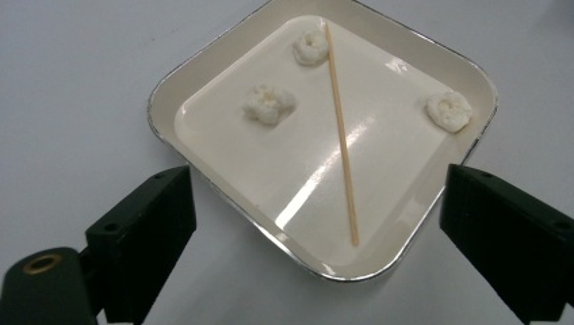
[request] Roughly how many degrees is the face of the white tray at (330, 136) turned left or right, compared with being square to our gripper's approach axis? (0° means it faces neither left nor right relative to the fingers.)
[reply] 0°
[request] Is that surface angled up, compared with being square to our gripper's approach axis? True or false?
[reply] true
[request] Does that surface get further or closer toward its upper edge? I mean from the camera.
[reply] further
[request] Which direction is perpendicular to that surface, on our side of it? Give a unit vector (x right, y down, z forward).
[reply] x=0.00, y=-0.44, z=-0.90
